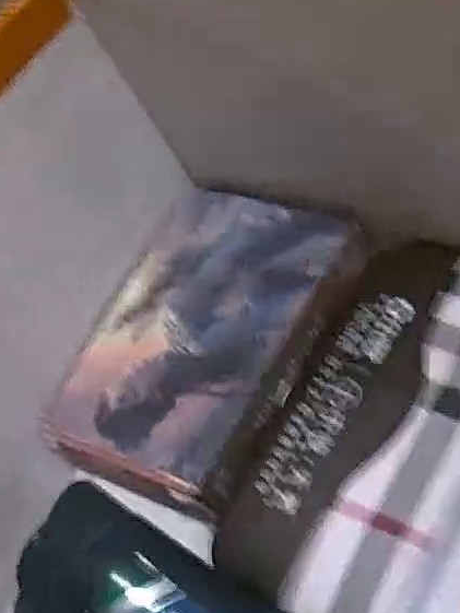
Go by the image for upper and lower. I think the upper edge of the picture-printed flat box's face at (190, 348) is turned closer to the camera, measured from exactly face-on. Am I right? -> No
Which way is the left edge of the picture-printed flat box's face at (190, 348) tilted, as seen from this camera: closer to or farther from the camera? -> Farther from the camera
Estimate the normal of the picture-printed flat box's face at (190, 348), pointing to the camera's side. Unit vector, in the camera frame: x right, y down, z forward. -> [-0.36, -0.54, -0.76]
